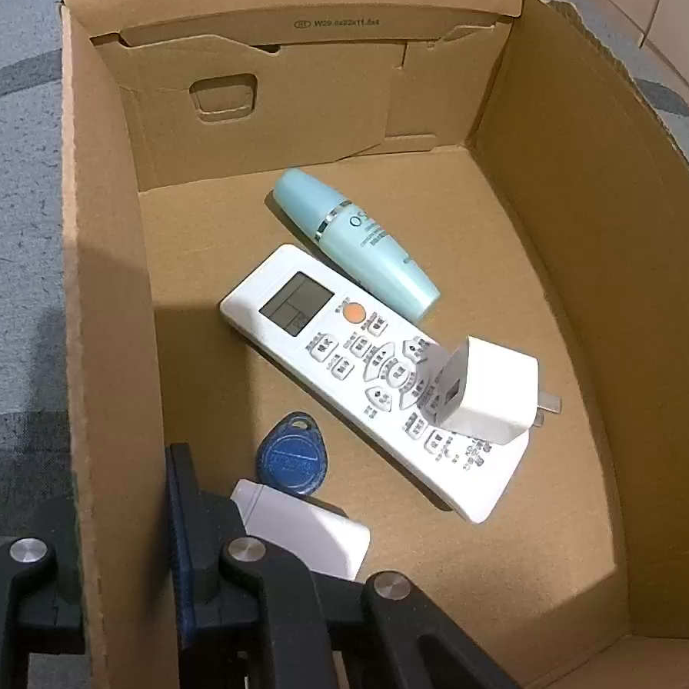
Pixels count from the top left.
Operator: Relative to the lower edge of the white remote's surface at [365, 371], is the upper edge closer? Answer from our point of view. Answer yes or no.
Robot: No.
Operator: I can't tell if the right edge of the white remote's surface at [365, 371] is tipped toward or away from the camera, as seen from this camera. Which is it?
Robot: Away.
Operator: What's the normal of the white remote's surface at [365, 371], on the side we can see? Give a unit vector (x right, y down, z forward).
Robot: [0.12, -0.47, -0.87]
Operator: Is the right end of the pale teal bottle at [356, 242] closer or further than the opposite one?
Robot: Closer.
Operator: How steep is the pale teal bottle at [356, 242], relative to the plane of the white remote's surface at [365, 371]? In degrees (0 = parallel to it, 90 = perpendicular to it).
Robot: 8 deg.
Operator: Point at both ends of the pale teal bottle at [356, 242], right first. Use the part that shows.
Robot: [426, 311] and [280, 177]
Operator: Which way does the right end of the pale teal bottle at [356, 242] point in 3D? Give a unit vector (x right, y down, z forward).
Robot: [0.69, 0.72, -0.13]
